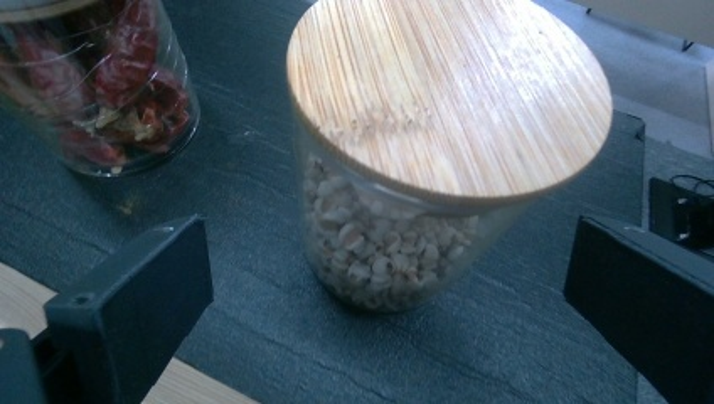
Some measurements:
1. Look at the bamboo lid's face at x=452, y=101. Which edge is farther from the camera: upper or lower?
The upper edge.
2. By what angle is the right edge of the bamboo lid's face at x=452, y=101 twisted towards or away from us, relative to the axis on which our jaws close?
Away from us by 4 deg.
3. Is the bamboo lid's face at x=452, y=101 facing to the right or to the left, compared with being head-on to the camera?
To the right.
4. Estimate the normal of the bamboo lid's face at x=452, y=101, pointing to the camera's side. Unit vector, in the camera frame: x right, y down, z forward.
(0.09, -0.51, -0.86)
